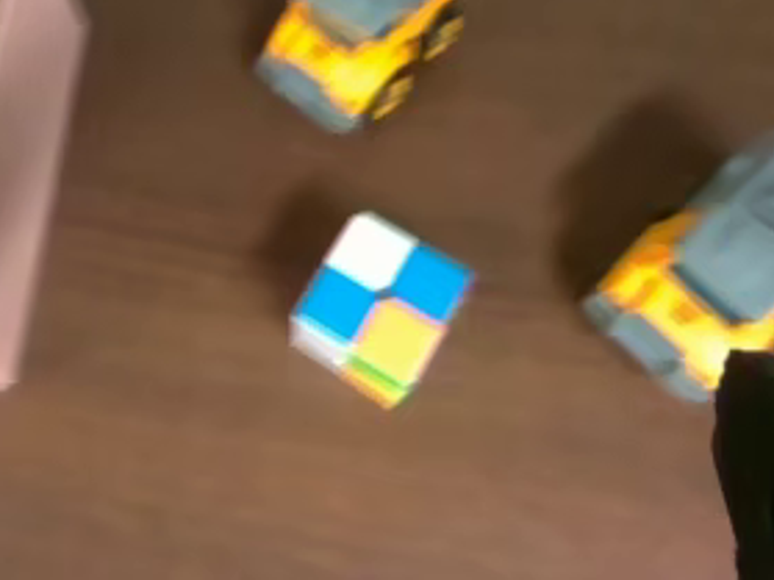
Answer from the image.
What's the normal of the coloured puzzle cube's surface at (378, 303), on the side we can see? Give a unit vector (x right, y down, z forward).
x=0.08, y=-0.27, z=-0.96

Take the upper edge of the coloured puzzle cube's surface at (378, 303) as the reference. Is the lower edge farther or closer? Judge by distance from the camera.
closer

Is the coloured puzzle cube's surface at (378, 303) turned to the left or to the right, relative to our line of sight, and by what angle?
right by 5°

